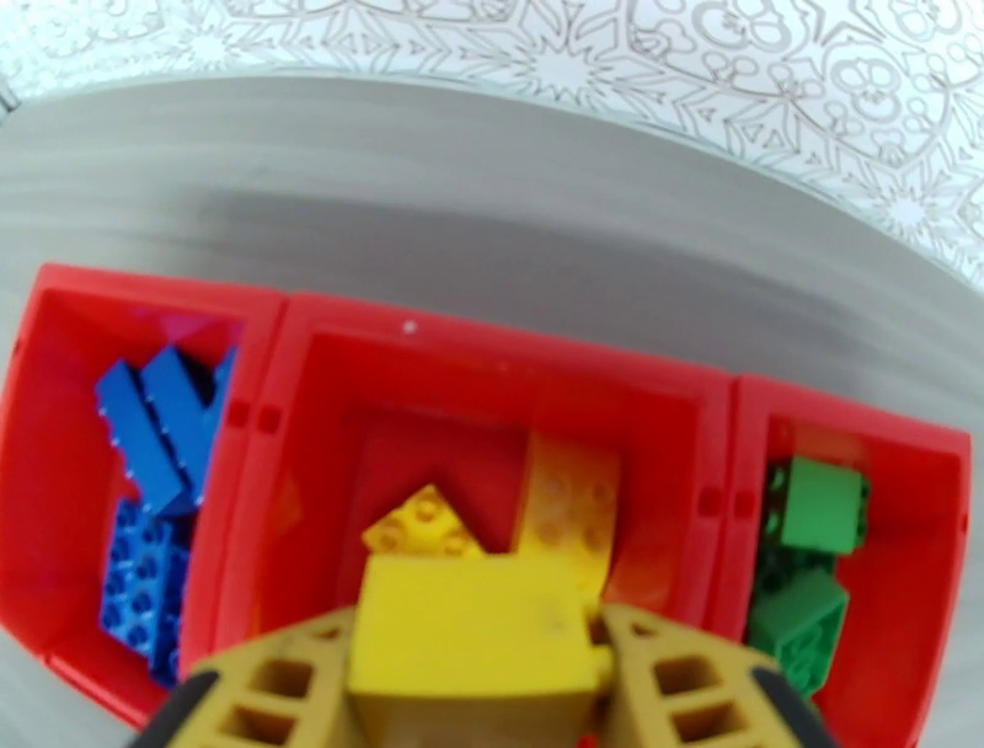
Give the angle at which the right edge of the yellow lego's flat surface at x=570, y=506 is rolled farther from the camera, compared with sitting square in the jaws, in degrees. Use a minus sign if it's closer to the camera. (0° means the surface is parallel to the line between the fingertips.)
1
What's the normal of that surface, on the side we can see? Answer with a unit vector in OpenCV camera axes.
x=0.02, y=-0.33, z=-0.94
